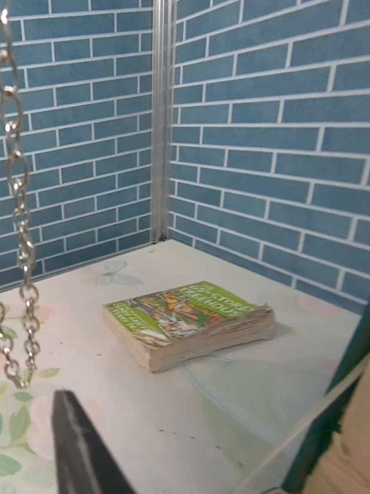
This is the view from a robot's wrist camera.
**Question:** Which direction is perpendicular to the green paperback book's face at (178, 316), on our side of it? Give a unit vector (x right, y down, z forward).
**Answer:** x=0.04, y=-0.93, z=-0.36

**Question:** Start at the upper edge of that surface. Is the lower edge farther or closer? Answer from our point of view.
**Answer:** Closer.

